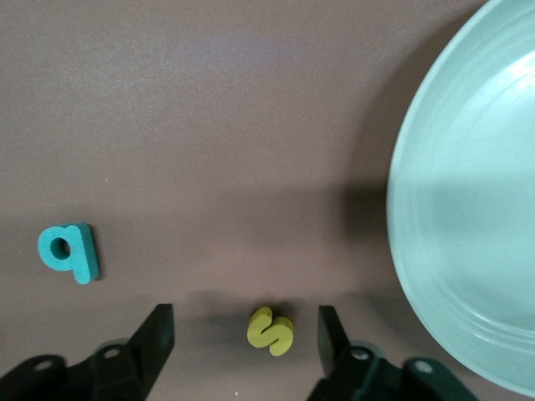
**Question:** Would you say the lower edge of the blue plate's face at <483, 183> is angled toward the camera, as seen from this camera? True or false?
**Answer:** false

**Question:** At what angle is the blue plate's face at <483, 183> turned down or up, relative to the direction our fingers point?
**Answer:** down by 3 deg

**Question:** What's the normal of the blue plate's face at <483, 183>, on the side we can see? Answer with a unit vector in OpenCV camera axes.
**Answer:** x=-0.02, y=0.16, z=-0.99

